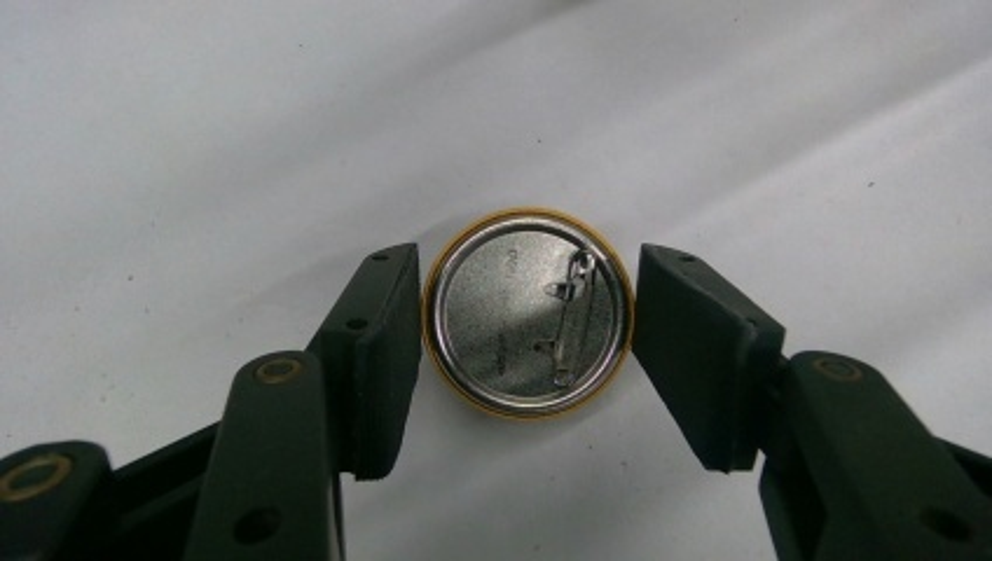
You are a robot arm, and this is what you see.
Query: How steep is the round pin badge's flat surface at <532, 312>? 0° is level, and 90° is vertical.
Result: 5 degrees
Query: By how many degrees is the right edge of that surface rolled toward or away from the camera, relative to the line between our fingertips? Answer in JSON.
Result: {"direction": "away", "degrees": 1}
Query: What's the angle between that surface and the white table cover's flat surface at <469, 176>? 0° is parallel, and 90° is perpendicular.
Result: 5 degrees
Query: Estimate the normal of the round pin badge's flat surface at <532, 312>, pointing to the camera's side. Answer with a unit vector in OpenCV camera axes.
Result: [0.02, -0.03, -1.00]
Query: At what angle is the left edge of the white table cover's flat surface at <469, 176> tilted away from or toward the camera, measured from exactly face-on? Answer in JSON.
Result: {"direction": "none", "degrees": 0}
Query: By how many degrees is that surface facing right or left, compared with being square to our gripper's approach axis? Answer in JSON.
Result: {"direction": "right", "degrees": 3}
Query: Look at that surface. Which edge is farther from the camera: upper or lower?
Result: The upper edge
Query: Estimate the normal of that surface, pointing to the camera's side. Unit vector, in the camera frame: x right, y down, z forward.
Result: [0.05, -0.10, -0.99]
